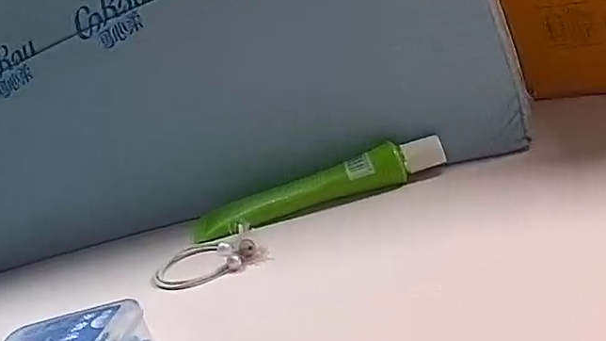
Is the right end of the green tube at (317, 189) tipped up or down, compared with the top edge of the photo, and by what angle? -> Up by 18 degrees.
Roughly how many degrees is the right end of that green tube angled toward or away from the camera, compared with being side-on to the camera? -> Toward by 6 degrees.
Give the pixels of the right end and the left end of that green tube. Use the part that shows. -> (444, 150) and (190, 232)
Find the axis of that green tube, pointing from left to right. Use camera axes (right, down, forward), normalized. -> (0.93, -0.34, -0.11)
